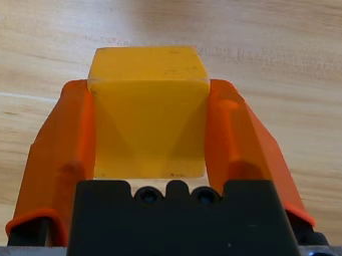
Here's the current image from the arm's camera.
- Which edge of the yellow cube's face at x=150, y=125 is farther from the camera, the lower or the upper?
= the lower edge
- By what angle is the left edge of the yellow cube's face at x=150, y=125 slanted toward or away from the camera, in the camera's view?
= 1° toward the camera
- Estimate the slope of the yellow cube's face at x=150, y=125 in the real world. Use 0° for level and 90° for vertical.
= 7°
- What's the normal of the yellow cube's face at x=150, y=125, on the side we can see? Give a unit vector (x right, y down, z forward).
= (0.06, 0.55, -0.83)
